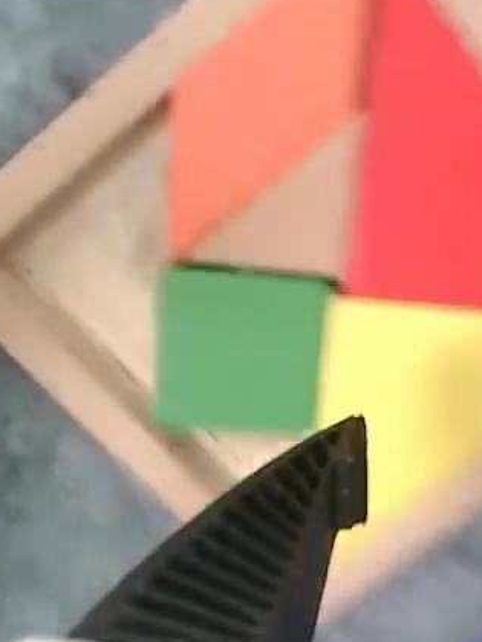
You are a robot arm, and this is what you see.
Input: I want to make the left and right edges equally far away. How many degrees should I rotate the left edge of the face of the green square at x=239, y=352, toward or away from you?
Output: turn it 12° toward me
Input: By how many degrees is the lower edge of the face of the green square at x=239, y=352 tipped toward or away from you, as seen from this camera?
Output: 19° away from me
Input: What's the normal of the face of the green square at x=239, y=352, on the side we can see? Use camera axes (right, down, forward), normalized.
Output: [-0.19, 0.27, -0.94]
